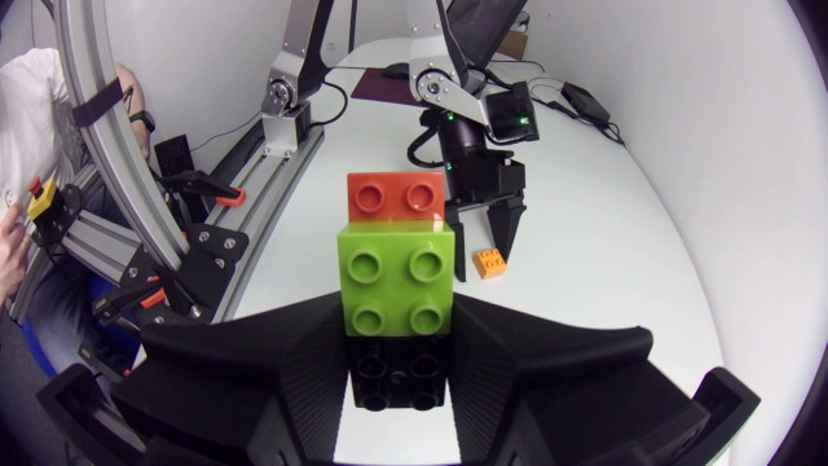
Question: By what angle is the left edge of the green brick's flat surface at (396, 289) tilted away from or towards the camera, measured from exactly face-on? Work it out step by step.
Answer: Normal (right, down, forward): x=0.07, y=0.25, z=-0.97
Result: towards by 1°

